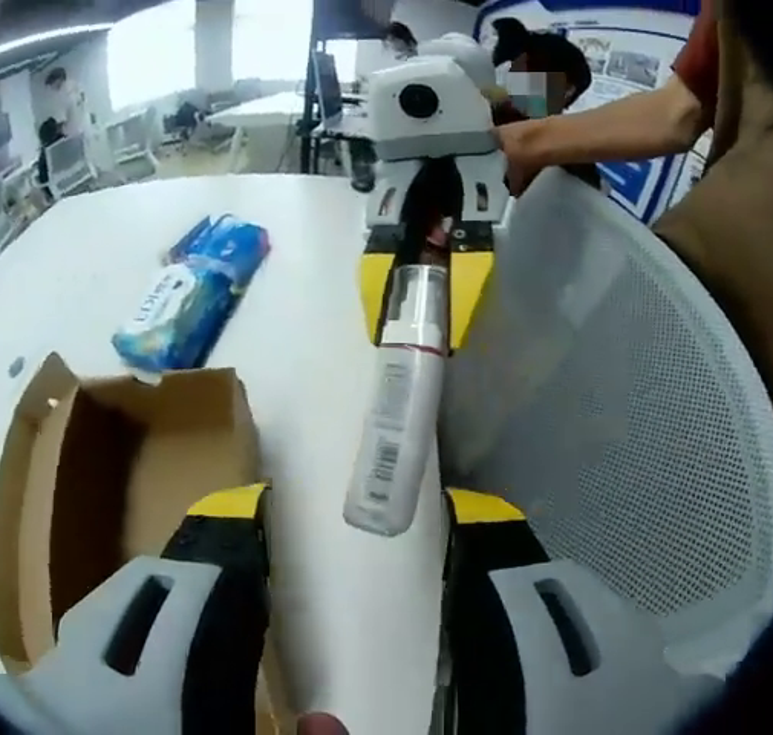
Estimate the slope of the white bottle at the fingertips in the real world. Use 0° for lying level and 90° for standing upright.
27 degrees
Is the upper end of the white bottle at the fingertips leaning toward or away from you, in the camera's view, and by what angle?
8 degrees away from me
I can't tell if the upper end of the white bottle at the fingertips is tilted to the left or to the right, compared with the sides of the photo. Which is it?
To the right
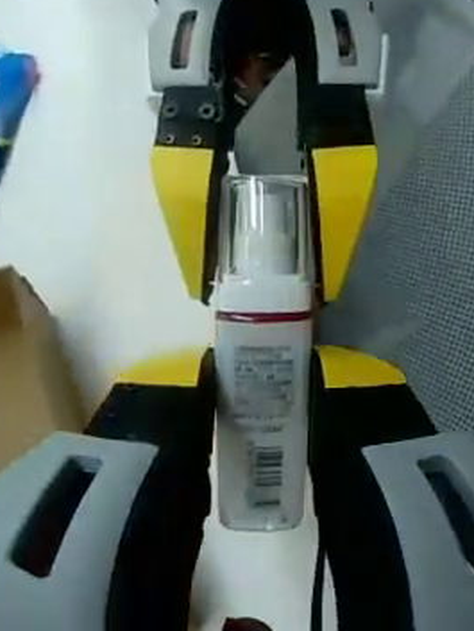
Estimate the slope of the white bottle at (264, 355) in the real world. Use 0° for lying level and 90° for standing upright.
27 degrees
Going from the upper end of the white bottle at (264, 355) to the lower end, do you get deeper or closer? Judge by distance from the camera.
Deeper
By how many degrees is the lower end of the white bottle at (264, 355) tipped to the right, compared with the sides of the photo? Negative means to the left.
-1
